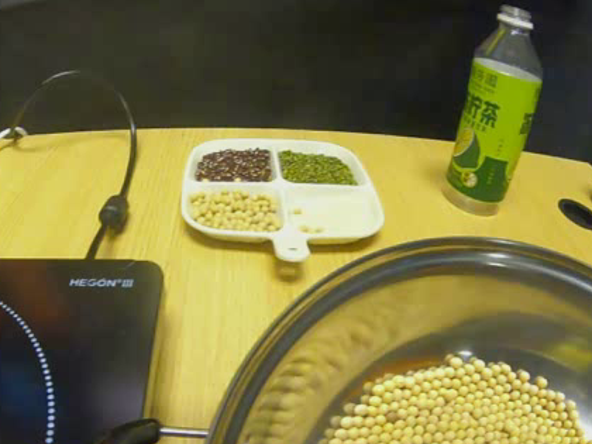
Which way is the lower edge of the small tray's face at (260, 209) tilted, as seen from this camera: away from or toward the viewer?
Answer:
toward
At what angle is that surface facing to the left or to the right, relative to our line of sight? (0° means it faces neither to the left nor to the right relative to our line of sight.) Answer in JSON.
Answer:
{"direction": "right", "degrees": 6}
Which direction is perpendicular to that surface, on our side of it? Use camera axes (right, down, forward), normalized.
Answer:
(0.12, -0.79, -0.60)
